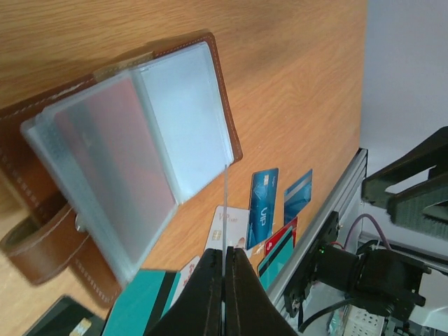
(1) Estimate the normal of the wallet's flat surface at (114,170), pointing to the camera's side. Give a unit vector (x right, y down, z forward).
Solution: x=0.93, y=-0.04, z=-0.36
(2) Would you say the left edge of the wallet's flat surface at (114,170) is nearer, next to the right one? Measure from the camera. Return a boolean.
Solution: True
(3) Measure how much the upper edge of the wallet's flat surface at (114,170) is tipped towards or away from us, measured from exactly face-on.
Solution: Away by 2°.
